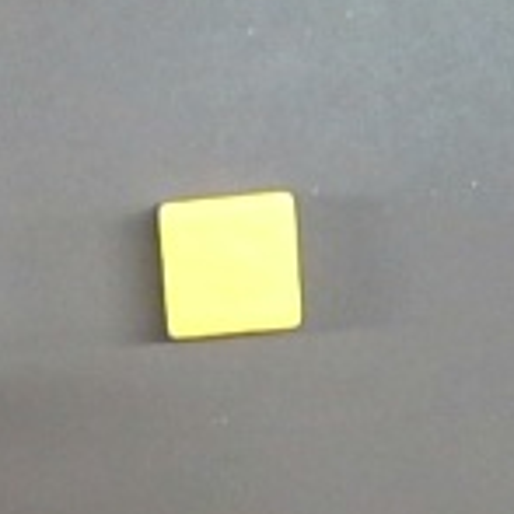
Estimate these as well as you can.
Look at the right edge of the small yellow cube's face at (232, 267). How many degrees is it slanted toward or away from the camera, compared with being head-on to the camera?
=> 0 degrees
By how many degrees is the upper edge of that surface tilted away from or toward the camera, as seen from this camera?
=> toward by 2 degrees
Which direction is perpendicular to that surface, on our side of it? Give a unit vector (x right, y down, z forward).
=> (0.02, 0.03, -1.00)
